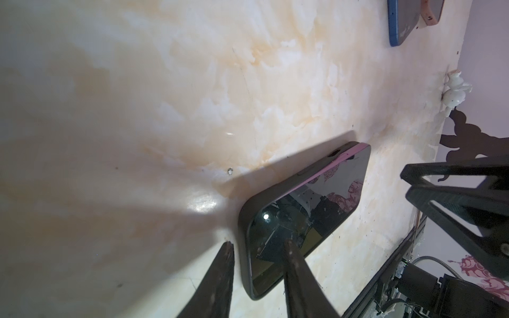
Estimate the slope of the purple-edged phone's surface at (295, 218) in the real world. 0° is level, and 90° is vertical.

2°

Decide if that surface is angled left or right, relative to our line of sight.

Right

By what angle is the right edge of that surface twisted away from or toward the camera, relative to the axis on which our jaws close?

Away by 36°

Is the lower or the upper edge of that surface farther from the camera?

Lower

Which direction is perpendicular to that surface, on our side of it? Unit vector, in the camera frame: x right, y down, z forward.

[0.58, 0.25, -0.77]

